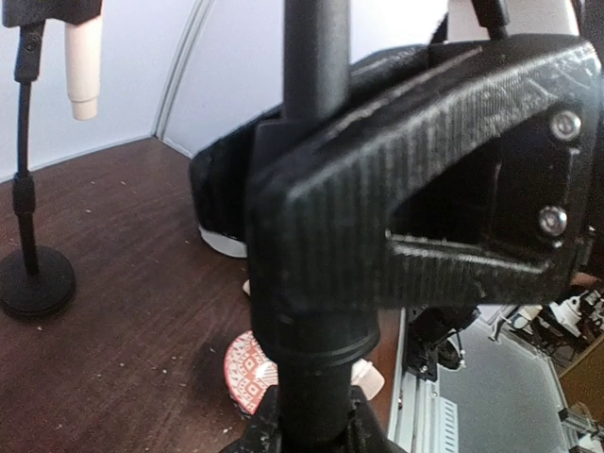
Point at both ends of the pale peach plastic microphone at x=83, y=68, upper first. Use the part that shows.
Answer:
x=84, y=15 and x=86, y=119
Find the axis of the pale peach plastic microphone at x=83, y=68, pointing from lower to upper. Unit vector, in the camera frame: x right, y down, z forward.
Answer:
x=0.30, y=-0.67, z=-0.68
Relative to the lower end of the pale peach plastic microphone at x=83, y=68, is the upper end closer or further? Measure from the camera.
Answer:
closer
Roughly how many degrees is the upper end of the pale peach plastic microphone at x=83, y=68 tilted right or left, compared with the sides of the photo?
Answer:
left by 1°
